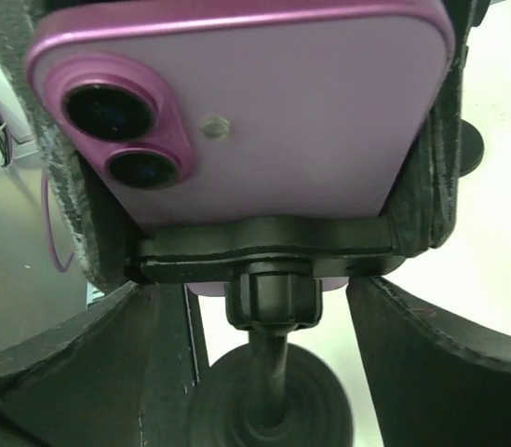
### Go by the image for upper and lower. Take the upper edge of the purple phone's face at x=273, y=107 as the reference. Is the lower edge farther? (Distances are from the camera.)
Yes.

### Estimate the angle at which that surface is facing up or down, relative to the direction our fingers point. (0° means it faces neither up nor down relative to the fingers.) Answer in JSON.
{"direction": "down", "degrees": 14}

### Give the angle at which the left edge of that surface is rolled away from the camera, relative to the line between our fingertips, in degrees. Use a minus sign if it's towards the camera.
-3

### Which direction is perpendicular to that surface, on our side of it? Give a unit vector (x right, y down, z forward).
x=0.04, y=0.90, z=-0.44

